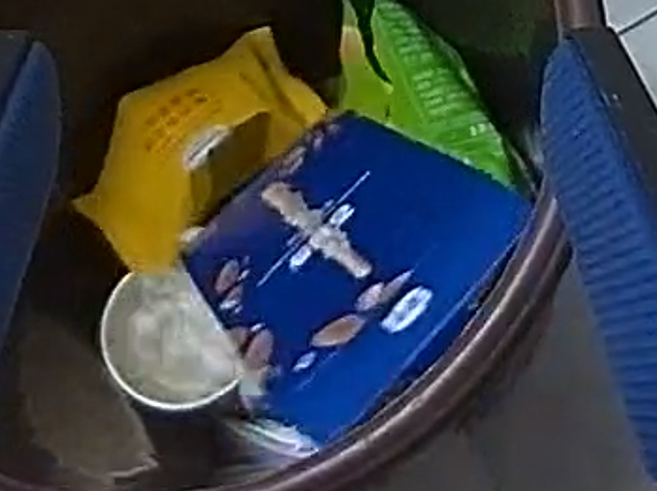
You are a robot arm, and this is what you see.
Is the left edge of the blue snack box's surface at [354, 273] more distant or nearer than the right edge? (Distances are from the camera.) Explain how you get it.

Normal (right, down, forward): [-0.47, -0.51, -0.72]
Result: more distant

